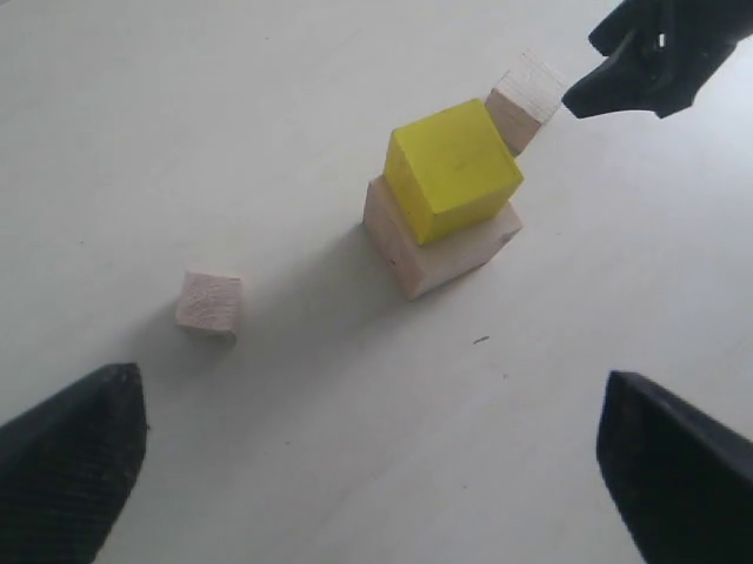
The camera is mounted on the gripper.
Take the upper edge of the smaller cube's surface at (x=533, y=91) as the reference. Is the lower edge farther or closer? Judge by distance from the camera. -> closer
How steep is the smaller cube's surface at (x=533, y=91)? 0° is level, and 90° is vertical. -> 1°
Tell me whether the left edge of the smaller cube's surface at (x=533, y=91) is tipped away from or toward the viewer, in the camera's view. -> toward
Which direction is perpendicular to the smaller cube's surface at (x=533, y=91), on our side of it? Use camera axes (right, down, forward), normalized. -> x=0.09, y=-0.24, z=-0.97
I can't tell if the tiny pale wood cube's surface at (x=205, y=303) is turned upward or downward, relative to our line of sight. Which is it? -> up
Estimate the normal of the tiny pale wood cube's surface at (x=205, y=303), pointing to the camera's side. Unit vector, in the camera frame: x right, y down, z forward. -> x=0.11, y=-0.26, z=-0.96
